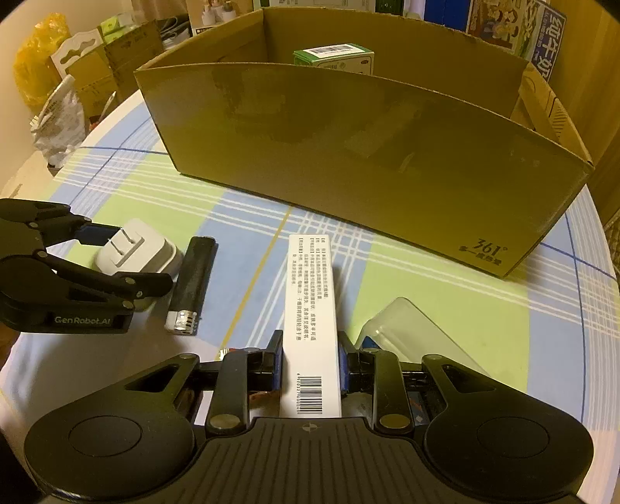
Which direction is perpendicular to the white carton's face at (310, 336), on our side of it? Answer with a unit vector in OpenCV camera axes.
[-0.04, -0.71, -0.71]
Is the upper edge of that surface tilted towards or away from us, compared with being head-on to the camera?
away
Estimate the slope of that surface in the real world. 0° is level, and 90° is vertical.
12°
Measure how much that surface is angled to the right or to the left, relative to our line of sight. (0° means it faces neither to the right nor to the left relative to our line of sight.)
left by 2°
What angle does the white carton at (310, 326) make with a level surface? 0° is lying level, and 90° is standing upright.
12°
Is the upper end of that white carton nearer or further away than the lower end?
further away
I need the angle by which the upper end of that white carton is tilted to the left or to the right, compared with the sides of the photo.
left by 2°
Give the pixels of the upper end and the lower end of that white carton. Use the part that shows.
(307, 234) and (313, 418)
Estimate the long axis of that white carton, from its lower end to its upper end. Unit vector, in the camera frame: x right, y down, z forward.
[-0.03, -0.70, 0.71]
